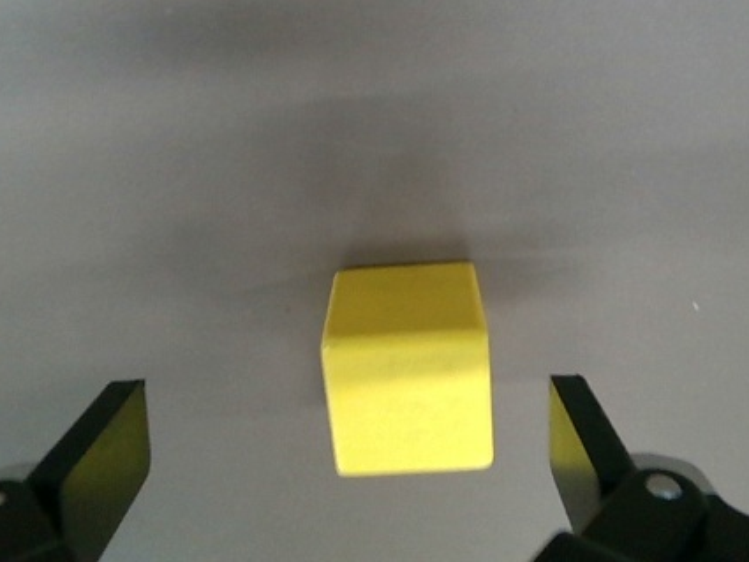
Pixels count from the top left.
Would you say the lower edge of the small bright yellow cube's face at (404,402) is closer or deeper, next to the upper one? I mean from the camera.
Deeper.
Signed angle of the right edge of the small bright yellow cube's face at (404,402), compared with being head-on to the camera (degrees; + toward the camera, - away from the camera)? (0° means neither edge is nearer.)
1
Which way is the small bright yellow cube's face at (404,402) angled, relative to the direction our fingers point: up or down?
Down.
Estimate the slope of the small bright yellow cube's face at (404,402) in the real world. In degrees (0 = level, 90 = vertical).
0 deg.
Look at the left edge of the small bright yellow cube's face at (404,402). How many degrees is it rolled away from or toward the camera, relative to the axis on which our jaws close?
Away by 2 deg.
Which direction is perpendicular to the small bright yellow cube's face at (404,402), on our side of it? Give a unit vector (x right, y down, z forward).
(-0.05, 0.47, -0.88)
